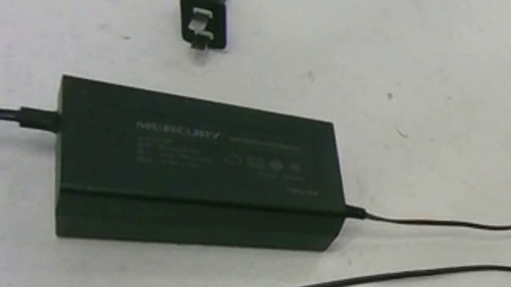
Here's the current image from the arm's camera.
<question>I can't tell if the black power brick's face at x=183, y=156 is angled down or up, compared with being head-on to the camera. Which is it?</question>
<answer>Up.</answer>
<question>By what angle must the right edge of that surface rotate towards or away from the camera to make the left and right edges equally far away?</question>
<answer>Turn it towards the camera by 12 degrees.</answer>
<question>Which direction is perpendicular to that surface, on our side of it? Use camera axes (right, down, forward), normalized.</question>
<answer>[0.23, -0.59, -0.77]</answer>
